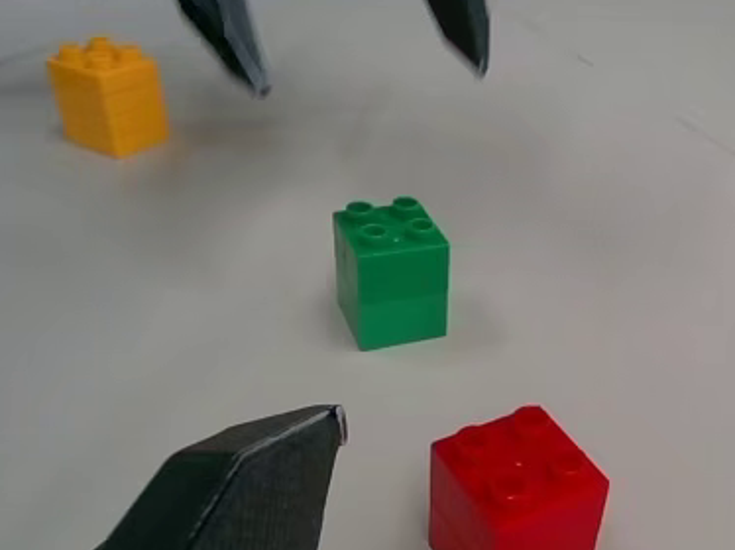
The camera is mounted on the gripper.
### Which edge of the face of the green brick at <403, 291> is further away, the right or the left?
The right edge

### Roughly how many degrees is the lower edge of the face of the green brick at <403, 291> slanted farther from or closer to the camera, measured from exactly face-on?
Farther from the camera by 30°

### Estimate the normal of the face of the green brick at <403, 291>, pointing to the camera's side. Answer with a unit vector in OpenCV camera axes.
[0.26, 0.46, -0.85]

